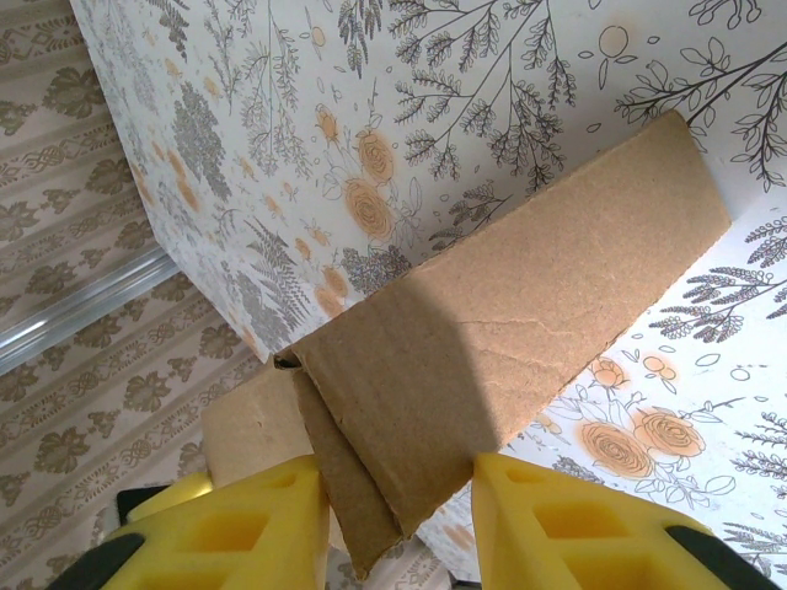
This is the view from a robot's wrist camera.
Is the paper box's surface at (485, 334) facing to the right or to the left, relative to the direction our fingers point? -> to the right
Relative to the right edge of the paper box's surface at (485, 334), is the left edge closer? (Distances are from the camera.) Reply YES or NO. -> YES
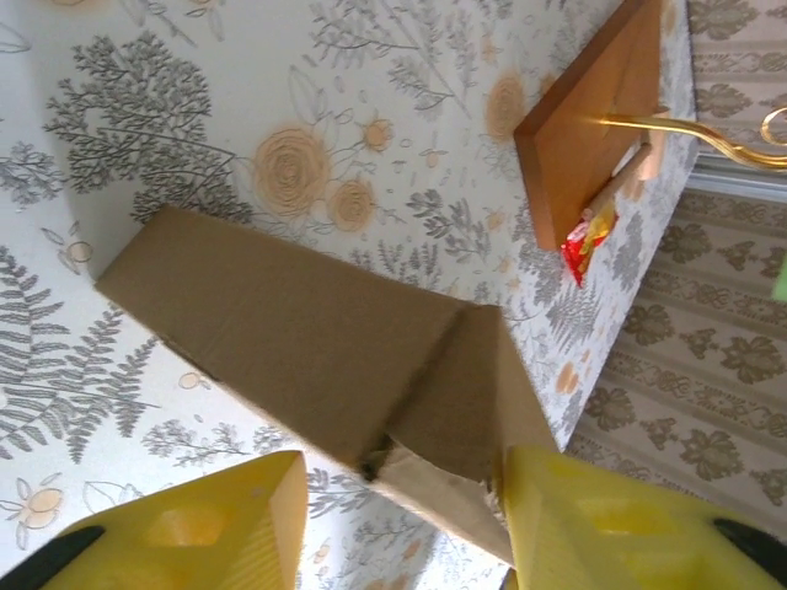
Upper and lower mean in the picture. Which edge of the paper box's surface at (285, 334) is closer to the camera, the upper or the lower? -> the lower edge
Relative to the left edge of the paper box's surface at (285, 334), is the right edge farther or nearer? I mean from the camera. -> nearer
